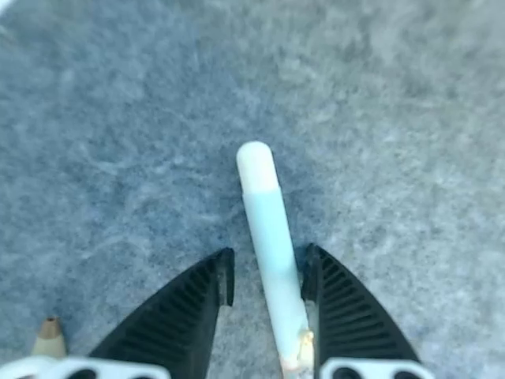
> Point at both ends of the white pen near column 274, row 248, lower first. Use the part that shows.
column 297, row 367 and column 253, row 141
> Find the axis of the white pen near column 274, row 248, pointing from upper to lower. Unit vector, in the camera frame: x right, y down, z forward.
[0.19, 0.97, 0.17]
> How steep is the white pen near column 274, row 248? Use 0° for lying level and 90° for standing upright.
0 degrees.
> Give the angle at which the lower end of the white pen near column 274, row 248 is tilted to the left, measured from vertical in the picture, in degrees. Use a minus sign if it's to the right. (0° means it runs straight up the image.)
-11
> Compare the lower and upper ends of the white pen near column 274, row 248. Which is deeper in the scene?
The lower end.
